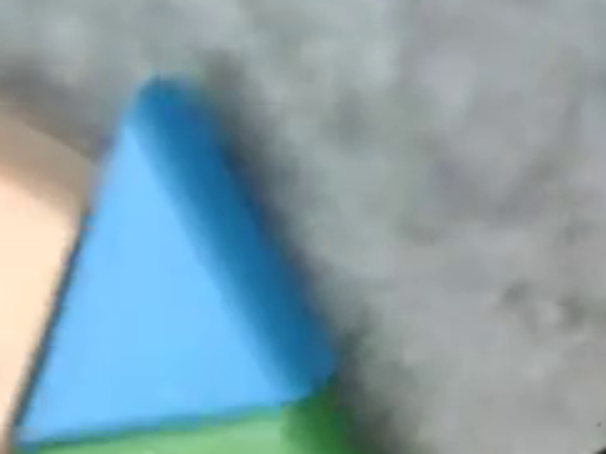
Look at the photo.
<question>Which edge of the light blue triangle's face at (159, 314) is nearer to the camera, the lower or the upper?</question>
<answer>upper</answer>
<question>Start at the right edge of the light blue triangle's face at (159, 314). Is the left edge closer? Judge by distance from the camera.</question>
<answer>no</answer>
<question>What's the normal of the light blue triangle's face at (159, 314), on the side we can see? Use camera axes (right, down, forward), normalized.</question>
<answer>[-0.41, 0.47, -0.78]</answer>
